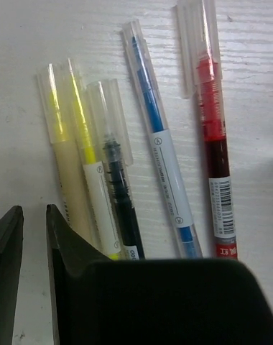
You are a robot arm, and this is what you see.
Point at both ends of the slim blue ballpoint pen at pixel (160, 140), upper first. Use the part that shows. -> (129, 22) and (190, 258)
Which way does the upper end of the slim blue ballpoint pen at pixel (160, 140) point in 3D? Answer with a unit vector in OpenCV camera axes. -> x=-0.24, y=-0.96, z=-0.14
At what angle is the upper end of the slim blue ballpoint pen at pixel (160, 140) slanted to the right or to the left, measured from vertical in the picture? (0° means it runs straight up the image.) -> to the left by 14°
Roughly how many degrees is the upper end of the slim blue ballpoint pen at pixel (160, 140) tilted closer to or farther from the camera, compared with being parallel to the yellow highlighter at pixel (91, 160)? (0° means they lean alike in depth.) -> closer to the camera by 1°
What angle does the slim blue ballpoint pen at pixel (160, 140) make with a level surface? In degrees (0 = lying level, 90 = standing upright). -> 2°
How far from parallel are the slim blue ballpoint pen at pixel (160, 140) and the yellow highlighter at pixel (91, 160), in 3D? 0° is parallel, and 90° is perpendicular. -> 2°
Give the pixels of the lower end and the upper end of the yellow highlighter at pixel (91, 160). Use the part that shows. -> (115, 260) and (67, 59)
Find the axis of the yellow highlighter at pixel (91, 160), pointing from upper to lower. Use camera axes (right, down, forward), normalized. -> x=0.21, y=0.97, z=0.13
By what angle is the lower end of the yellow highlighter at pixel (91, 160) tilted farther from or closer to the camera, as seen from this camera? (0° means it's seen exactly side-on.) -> farther from the camera by 3°
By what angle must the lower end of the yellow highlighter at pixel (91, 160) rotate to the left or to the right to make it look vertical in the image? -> turn it to the left by 14°
